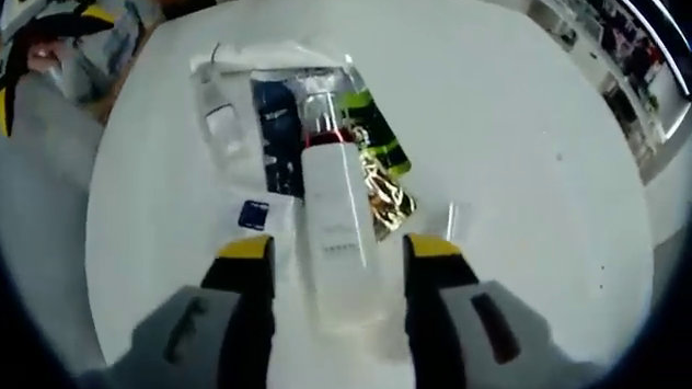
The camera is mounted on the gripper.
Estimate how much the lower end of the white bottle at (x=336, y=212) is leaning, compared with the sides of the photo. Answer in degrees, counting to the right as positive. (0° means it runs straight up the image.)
7
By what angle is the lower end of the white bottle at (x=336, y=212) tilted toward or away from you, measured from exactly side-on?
20° toward me
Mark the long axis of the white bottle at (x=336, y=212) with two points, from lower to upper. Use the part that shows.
(x=352, y=328) and (x=323, y=93)
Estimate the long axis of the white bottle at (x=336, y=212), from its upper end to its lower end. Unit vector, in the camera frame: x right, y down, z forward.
x=0.13, y=0.94, z=-0.32
